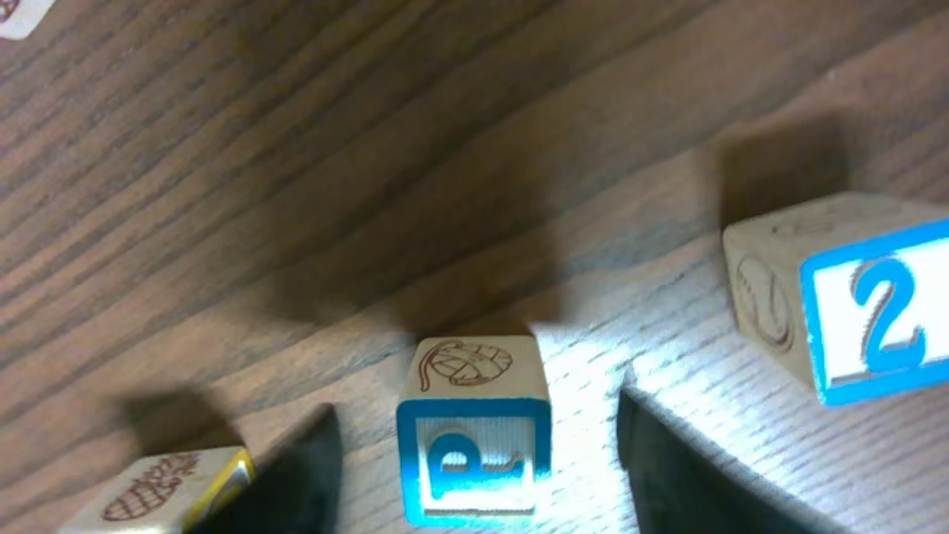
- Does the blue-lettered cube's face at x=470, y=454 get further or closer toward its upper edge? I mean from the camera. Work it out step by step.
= Normal (right, down, forward): [-0.04, 0.27, -0.96]
Result: Closer
